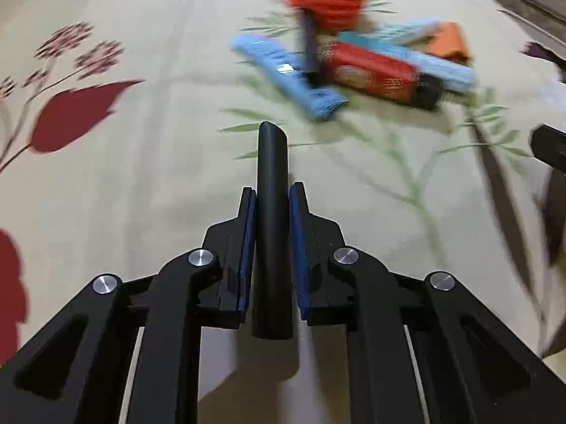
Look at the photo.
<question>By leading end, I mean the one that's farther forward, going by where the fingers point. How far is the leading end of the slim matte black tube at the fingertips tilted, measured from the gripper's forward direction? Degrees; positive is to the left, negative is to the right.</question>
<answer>-1</answer>
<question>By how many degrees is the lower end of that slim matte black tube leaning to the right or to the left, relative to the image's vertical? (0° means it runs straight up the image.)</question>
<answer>0°</answer>
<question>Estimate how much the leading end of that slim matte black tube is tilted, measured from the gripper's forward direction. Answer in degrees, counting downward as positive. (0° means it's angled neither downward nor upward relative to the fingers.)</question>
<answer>-33</answer>
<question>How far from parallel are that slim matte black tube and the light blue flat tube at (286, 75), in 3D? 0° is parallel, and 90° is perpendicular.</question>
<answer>33°</answer>
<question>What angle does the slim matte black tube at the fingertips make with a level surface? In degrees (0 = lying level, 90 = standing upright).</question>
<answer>1°</answer>
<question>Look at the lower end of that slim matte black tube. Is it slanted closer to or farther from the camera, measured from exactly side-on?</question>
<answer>Closer</answer>
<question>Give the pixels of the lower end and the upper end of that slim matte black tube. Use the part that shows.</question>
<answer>(272, 340) and (273, 121)</answer>
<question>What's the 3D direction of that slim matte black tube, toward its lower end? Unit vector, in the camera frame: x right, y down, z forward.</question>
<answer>[0.01, 0.91, -0.42]</answer>
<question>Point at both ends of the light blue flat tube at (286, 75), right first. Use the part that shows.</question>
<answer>(330, 120) and (240, 30)</answer>
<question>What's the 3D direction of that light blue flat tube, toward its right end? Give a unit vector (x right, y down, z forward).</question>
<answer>[0.55, 0.77, -0.33]</answer>
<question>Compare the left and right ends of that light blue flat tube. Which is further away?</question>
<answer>Left</answer>
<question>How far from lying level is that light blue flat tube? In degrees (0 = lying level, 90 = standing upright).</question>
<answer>0°</answer>
